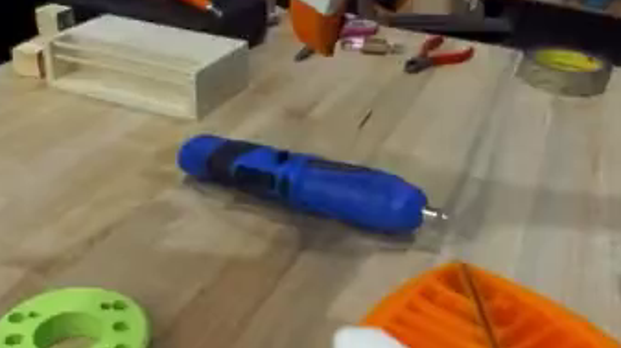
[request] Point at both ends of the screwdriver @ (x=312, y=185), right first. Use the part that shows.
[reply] (x=444, y=221) and (x=180, y=148)
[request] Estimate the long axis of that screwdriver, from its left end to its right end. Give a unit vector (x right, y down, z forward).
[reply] [0.90, 0.24, -0.37]
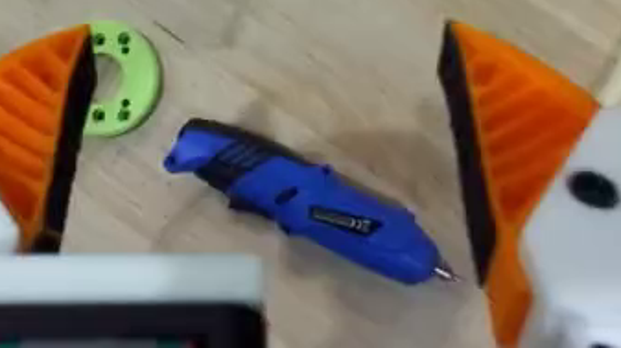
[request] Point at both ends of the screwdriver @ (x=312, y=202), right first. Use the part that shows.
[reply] (x=458, y=277) and (x=178, y=133)
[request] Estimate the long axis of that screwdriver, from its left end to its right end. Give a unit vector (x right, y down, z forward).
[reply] [0.90, 0.44, 0.03]
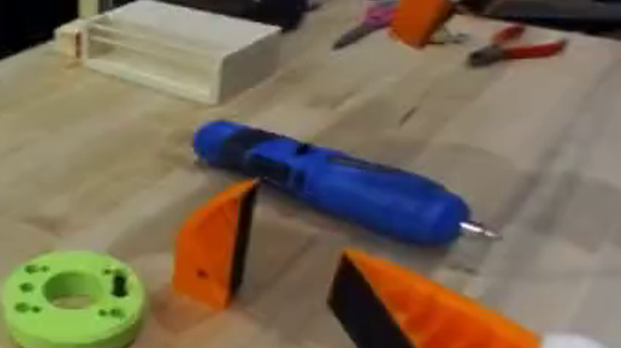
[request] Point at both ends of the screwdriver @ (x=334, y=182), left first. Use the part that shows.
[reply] (x=196, y=132) and (x=496, y=241)
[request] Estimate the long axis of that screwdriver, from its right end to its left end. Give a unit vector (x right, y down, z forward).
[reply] [-0.85, -0.35, 0.39]
